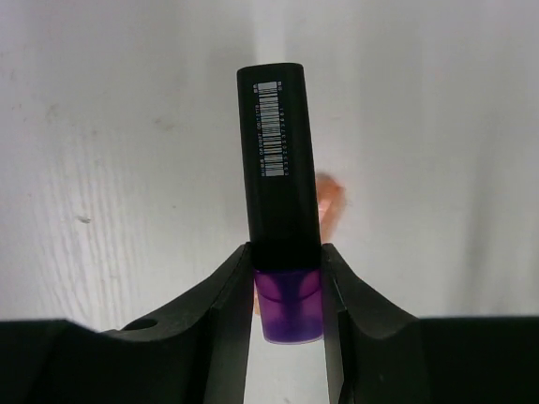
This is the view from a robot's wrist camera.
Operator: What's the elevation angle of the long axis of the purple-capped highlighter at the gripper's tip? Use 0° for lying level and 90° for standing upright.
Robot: 15°.
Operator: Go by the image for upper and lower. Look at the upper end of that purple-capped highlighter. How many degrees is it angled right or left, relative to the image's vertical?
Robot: 5° left.
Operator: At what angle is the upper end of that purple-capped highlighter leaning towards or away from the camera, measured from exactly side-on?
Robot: 1° towards.
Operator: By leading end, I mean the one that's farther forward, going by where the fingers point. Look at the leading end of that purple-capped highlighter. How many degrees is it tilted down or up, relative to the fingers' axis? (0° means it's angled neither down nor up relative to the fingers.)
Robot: 41° up.
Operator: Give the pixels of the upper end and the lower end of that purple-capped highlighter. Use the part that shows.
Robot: (270, 64) and (293, 343)
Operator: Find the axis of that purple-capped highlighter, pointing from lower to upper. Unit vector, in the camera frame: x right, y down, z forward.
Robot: (-0.08, -1.00, -0.01)
